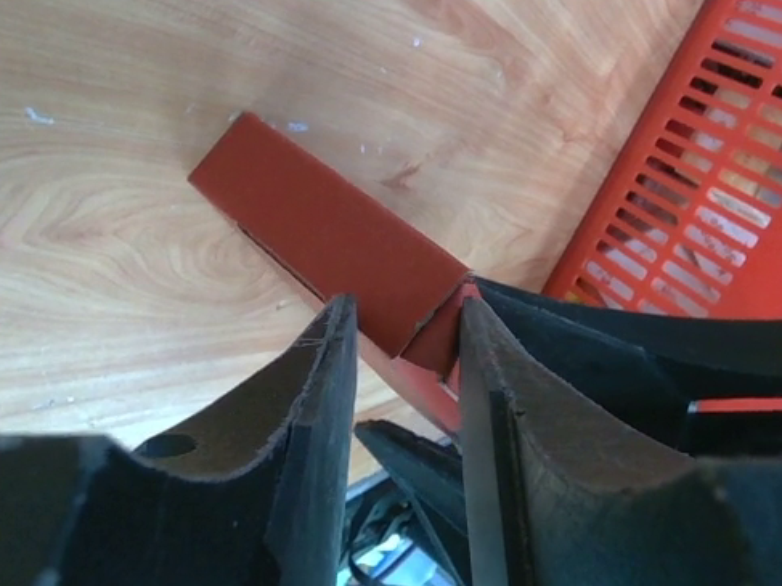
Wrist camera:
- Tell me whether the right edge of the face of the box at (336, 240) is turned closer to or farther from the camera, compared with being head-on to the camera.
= Closer.
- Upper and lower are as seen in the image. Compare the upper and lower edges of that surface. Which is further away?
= Upper.
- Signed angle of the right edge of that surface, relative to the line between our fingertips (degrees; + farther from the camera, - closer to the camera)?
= -17
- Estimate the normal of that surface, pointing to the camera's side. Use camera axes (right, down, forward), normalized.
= (-0.30, -0.29, -0.91)
